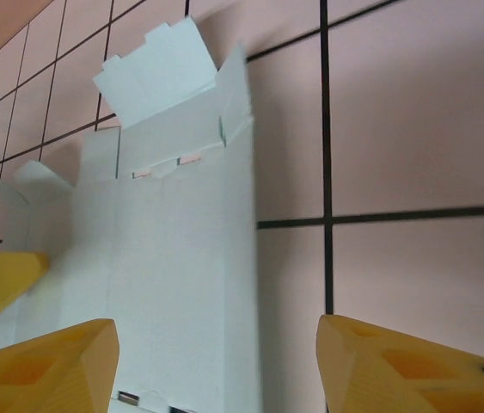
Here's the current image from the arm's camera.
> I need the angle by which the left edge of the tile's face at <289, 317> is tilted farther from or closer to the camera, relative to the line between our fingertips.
37° farther.
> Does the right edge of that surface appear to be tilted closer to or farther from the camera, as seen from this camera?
Closer.
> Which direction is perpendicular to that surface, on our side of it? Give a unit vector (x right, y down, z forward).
(-0.54, -0.20, -0.82)
